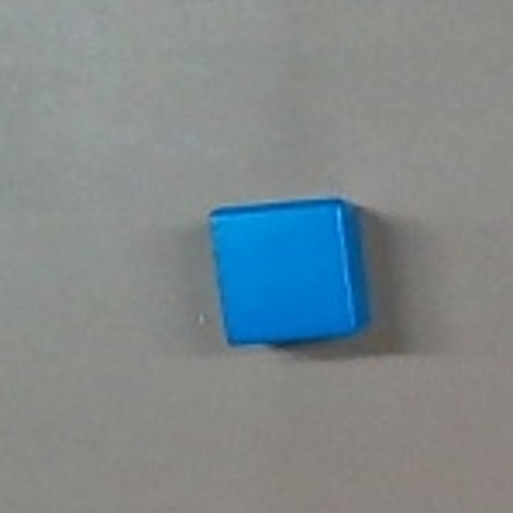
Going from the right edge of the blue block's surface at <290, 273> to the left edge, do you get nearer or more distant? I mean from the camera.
More distant

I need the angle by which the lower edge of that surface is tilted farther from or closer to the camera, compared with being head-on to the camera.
3 degrees farther from the camera

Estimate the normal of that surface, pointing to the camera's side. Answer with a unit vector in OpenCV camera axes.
x=-0.21, y=0.05, z=-0.98

